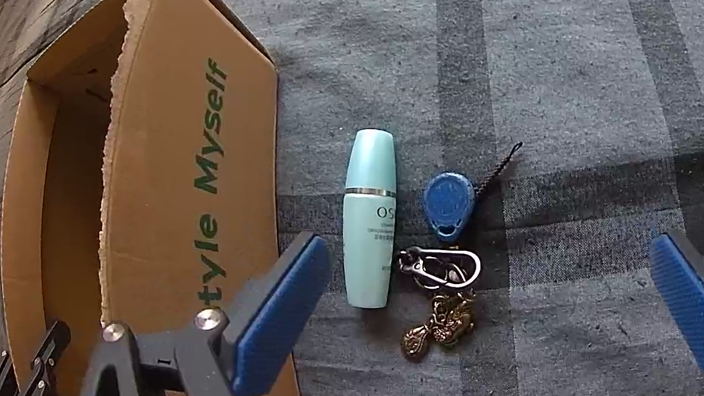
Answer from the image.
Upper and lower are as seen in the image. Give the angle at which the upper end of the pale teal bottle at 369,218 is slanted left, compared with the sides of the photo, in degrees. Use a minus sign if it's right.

-3

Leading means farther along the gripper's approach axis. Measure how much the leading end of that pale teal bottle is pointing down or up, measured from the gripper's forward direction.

up by 56°

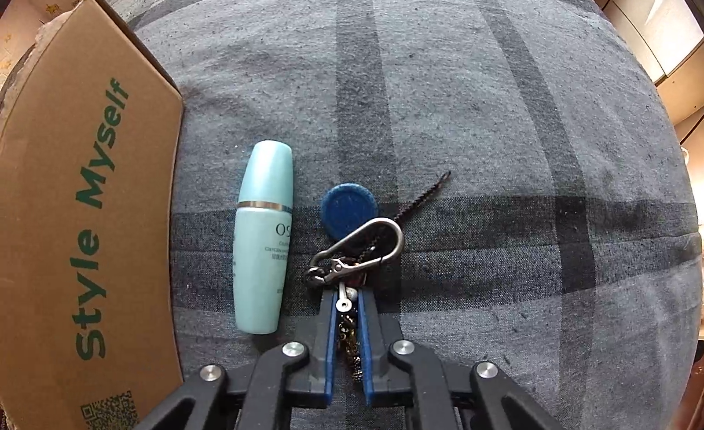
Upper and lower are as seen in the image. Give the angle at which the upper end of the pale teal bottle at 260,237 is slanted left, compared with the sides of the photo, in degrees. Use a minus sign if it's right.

-5

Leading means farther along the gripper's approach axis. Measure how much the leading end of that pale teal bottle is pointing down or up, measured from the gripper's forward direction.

up by 68°

